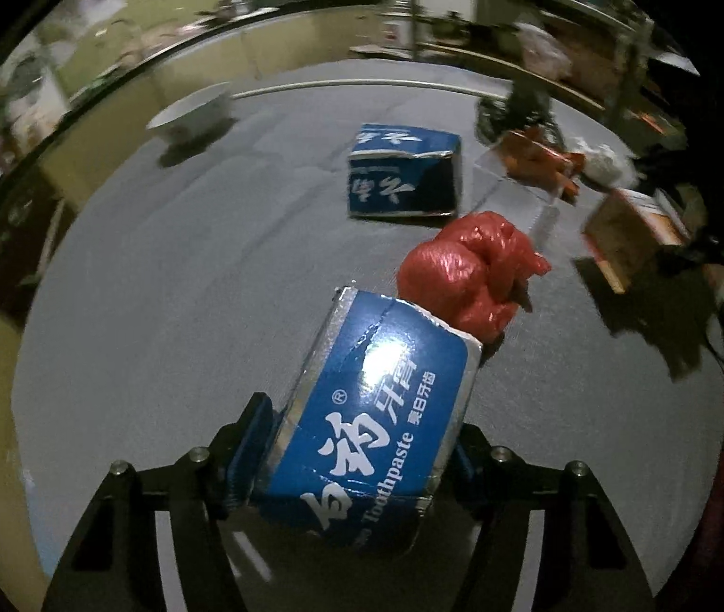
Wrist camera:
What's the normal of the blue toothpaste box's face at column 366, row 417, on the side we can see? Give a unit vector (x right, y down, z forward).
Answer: (0.02, -0.44, -0.90)
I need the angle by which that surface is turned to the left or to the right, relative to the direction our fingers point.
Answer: 4° to the left
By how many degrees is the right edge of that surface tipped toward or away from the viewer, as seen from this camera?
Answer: 2° away from the viewer
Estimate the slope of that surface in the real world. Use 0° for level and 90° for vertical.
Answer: 5°
